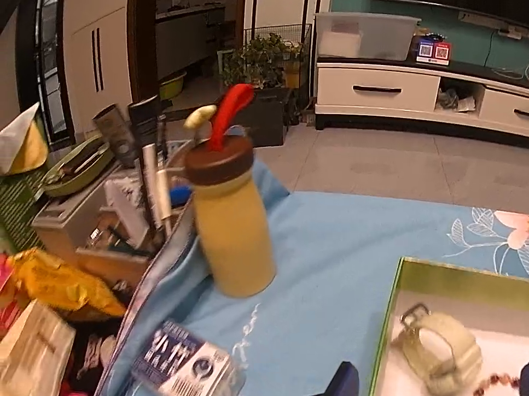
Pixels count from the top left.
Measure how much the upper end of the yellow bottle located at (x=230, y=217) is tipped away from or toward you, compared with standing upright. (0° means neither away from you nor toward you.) 2 degrees away
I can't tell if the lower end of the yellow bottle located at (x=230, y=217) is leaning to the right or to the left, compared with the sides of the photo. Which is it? Right
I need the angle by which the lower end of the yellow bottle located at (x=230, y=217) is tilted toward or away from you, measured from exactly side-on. 32 degrees away
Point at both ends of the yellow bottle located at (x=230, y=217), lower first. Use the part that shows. (x=250, y=295) and (x=218, y=138)
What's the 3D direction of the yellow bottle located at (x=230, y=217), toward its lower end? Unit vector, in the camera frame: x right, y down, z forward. [0.13, 0.87, 0.47]
